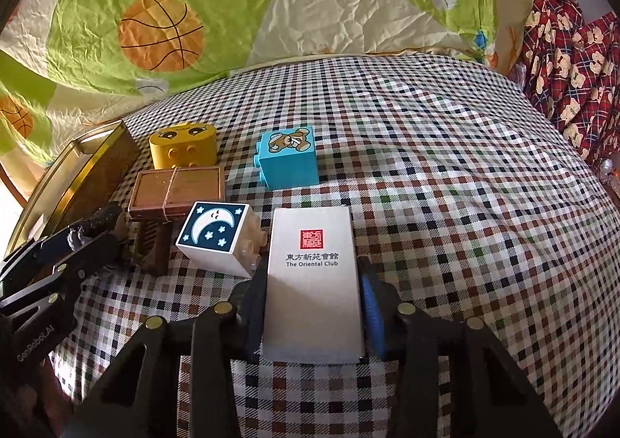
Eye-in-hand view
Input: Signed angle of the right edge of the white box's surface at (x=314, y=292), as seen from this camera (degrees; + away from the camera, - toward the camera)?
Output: -3
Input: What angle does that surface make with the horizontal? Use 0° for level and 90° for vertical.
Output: 3°
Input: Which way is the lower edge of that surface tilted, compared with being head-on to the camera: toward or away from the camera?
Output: toward
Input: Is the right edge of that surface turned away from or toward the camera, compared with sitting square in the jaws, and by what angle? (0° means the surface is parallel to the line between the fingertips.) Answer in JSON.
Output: {"direction": "toward", "degrees": 4}
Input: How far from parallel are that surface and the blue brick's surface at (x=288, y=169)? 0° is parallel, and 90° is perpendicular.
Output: 85°
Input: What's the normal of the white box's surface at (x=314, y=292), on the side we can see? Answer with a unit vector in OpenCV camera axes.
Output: x=-0.07, y=-0.55, z=-0.83
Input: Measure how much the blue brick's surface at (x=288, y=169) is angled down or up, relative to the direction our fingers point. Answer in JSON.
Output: {"direction": "down", "degrees": 32}
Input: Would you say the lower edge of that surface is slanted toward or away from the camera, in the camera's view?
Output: away
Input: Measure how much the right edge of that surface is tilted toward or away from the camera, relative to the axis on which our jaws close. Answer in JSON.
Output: {"direction": "away", "degrees": 4}
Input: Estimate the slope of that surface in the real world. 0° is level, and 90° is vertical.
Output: 87°
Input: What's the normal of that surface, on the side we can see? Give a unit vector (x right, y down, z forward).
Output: x=0.06, y=0.78, z=-0.62
